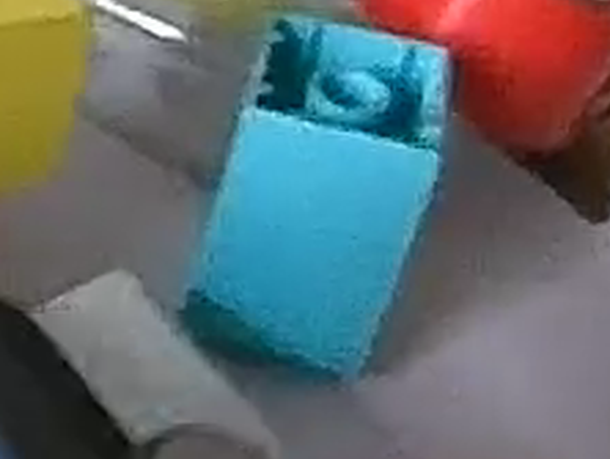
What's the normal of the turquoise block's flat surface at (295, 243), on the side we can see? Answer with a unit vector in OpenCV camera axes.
(-0.15, 0.54, -0.83)

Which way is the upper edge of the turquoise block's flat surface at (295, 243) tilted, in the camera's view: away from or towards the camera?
towards

